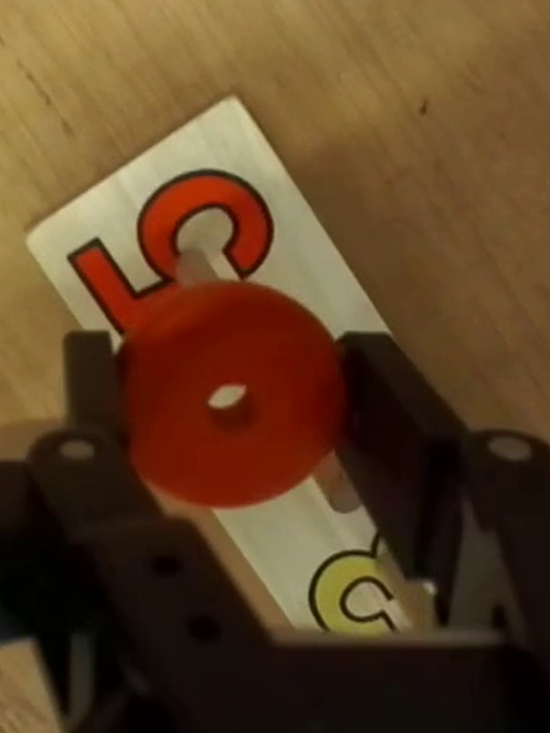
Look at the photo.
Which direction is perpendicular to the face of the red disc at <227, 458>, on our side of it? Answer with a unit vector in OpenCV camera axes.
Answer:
[0.16, 0.34, -0.93]
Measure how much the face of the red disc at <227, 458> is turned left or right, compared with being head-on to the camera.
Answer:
7 deg right
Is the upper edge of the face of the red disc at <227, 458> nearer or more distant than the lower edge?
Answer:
Nearer
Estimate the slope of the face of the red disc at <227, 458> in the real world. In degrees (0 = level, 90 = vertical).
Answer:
2 deg
